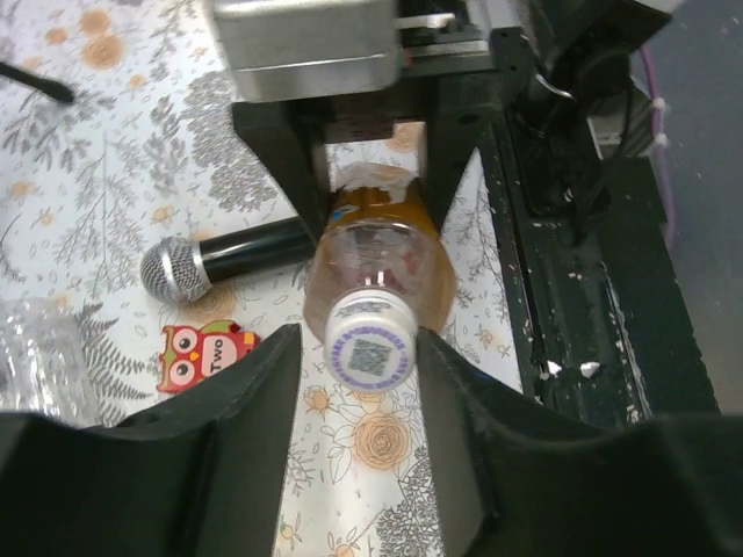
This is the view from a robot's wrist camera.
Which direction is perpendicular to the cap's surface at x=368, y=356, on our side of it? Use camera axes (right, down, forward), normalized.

[-0.05, 0.45, -0.89]

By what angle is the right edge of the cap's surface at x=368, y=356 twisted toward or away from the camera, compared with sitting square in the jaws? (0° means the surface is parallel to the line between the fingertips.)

toward by 3°

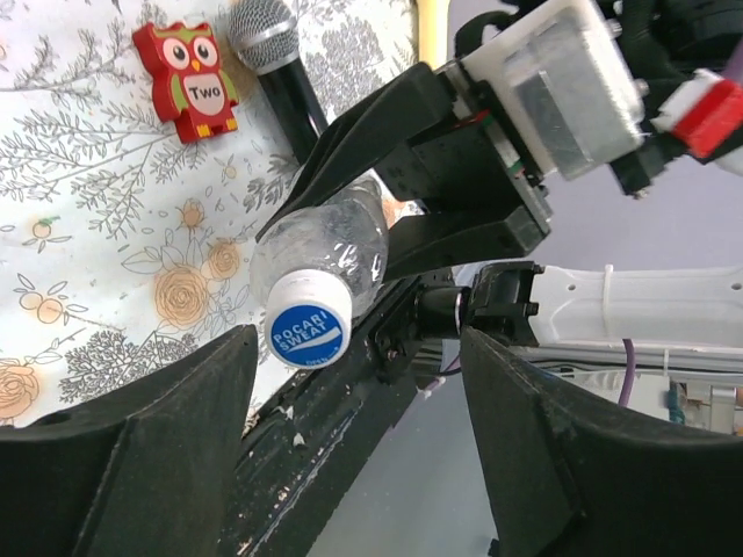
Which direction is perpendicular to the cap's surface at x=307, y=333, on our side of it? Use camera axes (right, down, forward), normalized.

[0.07, 0.41, -0.91]

